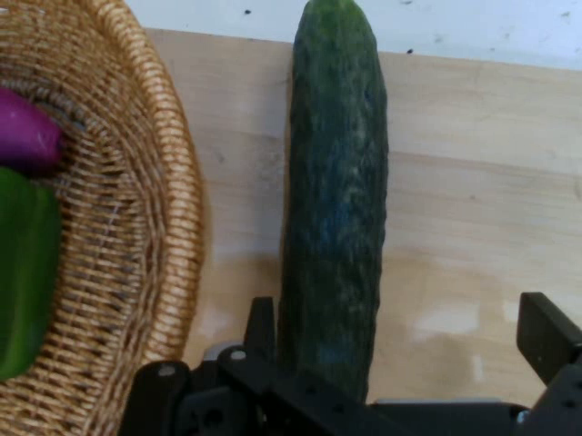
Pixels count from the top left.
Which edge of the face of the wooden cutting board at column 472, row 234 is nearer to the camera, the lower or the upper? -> lower
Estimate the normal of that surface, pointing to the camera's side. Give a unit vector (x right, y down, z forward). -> x=-0.15, y=-0.18, z=-0.97
